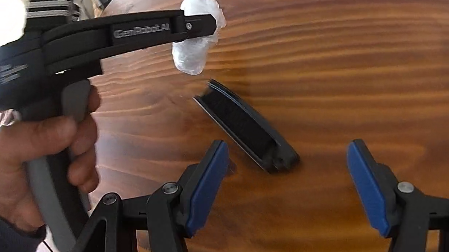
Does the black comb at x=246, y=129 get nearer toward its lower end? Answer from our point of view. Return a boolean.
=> True
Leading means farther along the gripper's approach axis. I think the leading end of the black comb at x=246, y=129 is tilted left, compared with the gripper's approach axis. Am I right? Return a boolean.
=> True
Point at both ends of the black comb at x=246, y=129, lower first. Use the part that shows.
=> x=289, y=170 and x=205, y=85
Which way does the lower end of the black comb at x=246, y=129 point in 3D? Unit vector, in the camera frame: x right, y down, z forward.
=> x=0.54, y=0.61, z=-0.58
